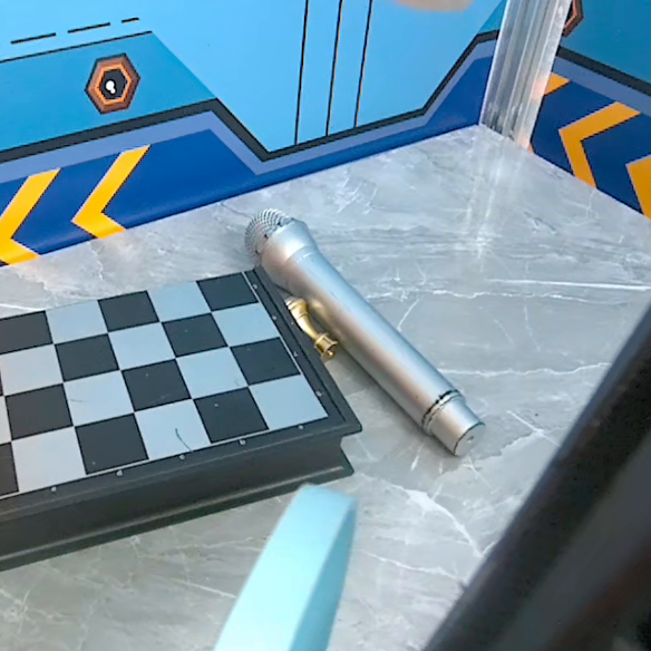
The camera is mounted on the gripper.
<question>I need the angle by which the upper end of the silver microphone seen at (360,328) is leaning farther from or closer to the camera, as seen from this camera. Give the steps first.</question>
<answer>Ends: upper (254,218); lower (473,444)
Axis, lower to upper (right, down, forward): x=-0.59, y=-0.61, z=0.53
Result: 31° farther</answer>
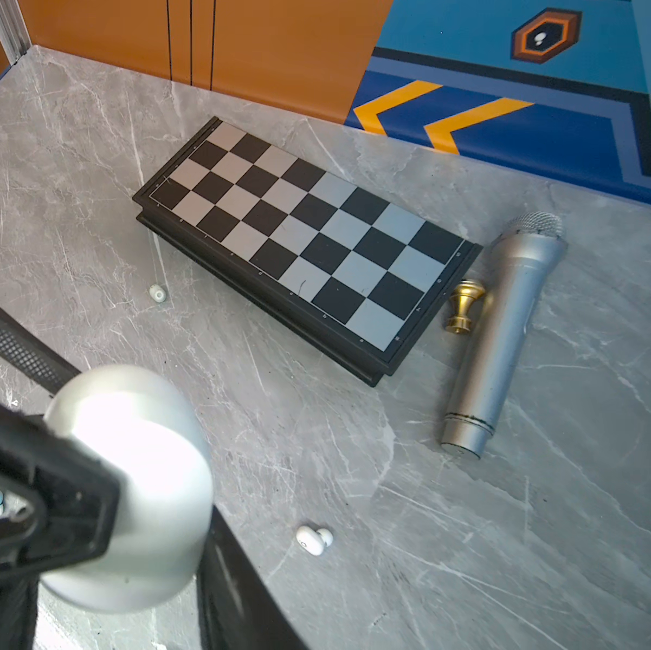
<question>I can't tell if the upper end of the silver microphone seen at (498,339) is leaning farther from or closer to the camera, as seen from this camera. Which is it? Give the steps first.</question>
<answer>Ends: upper (541,212); lower (458,455)
Axis, lower to upper (right, down, forward): x=0.36, y=-0.83, z=0.43
Result: farther</answer>
